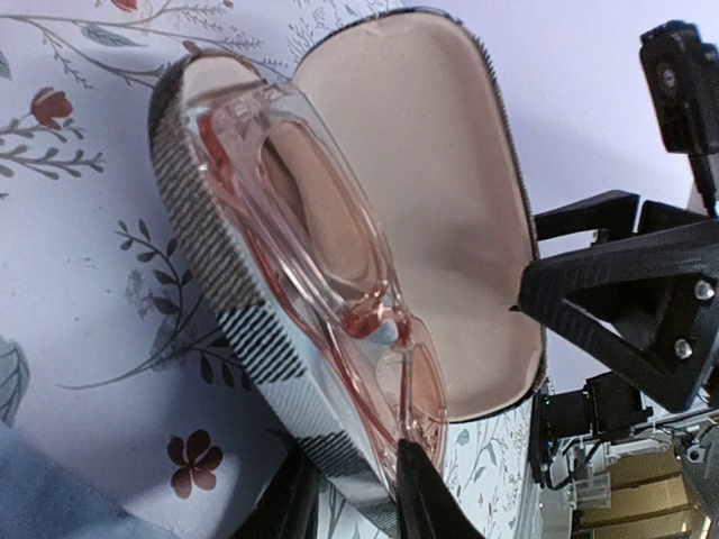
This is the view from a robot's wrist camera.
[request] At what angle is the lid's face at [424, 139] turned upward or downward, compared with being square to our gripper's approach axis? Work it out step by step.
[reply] Normal (right, down, forward): x=-0.06, y=0.50, z=-0.86
Fingers: x=0.00, y=-0.44, z=0.90
Result: 4 degrees down
